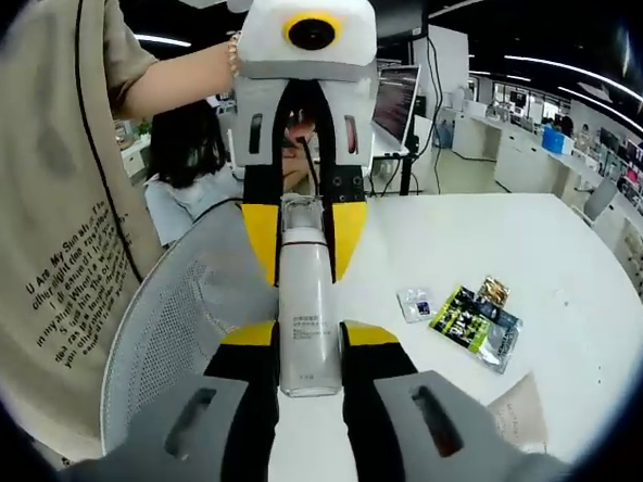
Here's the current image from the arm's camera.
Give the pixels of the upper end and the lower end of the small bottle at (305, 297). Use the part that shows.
(301, 196) and (310, 396)
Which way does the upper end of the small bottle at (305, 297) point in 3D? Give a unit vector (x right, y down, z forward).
(-0.08, -0.83, 0.55)
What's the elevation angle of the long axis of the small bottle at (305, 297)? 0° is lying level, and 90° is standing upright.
18 deg
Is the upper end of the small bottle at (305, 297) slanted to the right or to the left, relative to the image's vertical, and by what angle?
to the left by 3 deg
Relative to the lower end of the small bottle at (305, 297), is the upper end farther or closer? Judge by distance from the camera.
farther
